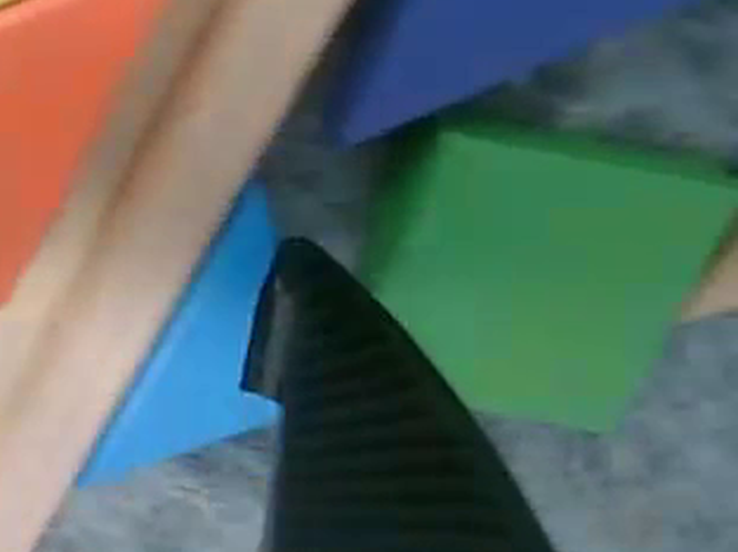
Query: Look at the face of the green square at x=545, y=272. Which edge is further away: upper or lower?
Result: Lower.
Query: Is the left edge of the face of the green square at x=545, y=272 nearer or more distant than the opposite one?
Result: Nearer.
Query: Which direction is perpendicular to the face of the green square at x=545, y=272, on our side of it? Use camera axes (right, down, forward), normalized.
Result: [0.27, 0.53, -0.81]
